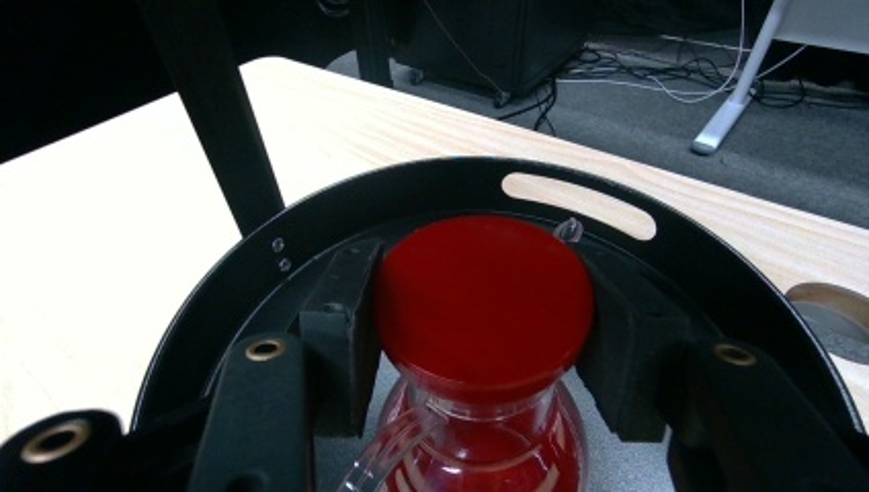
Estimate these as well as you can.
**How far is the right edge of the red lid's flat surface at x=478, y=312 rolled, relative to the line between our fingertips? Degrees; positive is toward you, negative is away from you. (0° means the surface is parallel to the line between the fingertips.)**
3

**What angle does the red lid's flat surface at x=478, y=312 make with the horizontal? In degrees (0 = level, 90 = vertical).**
2 degrees

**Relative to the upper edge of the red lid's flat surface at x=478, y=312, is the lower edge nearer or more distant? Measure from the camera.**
nearer

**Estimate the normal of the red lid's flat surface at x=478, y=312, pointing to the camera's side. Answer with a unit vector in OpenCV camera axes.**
(-0.04, -0.70, -0.71)

